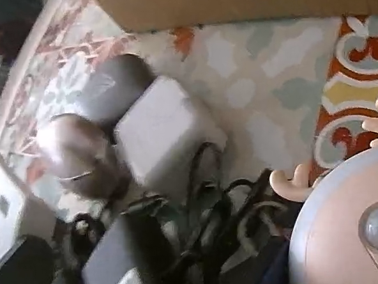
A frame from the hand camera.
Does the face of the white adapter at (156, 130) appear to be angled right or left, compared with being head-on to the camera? Left.
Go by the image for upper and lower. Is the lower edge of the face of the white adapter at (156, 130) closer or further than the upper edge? Closer.
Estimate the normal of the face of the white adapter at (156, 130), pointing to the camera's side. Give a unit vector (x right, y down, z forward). x=-0.58, y=-0.36, z=-0.73
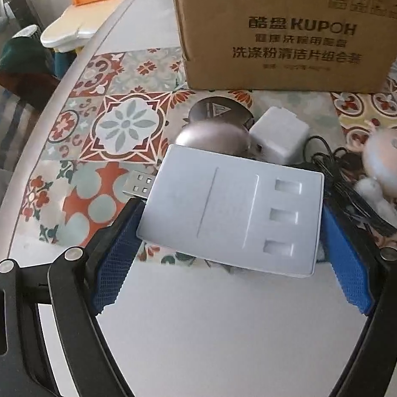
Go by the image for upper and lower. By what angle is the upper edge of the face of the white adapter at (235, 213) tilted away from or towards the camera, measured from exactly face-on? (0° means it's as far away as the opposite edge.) 16° away from the camera.
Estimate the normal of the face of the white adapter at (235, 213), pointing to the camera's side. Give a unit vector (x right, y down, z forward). x=-0.13, y=-0.33, z=-0.93
